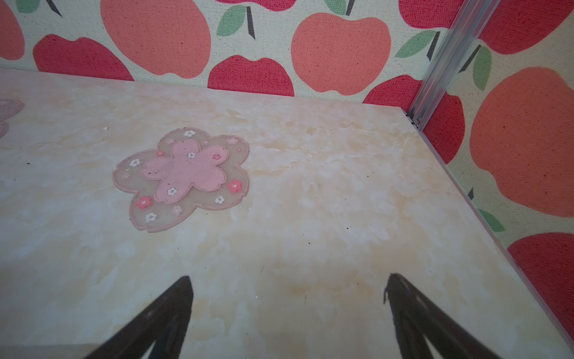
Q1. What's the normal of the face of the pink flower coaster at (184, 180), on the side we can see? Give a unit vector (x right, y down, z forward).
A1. [0.10, -0.70, -0.71]

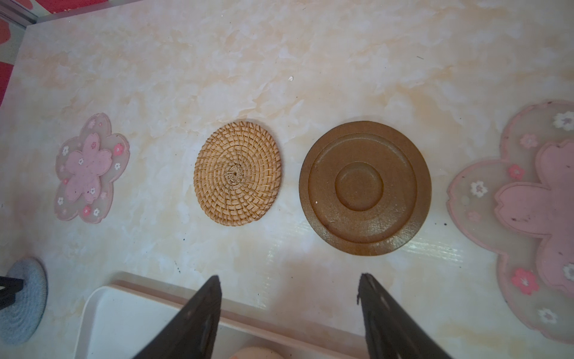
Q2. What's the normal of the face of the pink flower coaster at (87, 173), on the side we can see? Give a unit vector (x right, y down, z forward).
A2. [-0.28, -0.16, -0.95]

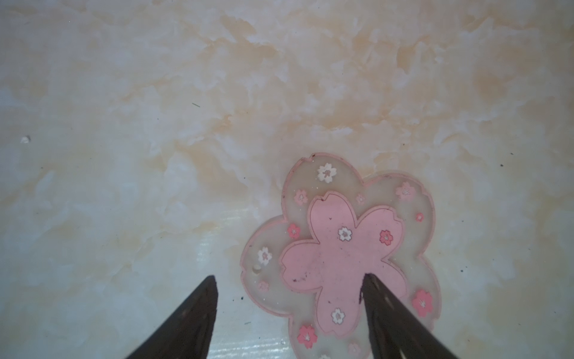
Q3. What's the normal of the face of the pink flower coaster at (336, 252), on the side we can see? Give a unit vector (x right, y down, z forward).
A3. [0.03, -0.03, -1.00]

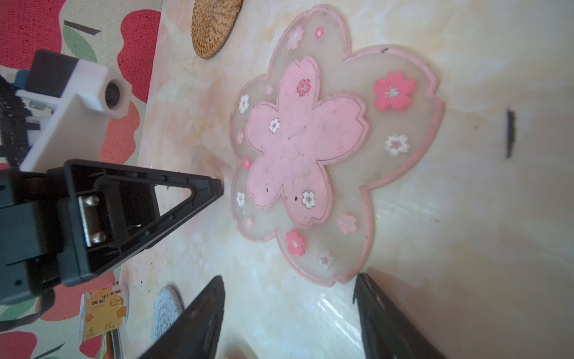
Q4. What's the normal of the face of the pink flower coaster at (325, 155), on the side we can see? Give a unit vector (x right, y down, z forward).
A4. [-0.67, -0.06, -0.74]

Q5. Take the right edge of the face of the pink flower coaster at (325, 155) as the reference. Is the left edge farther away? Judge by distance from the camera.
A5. Yes

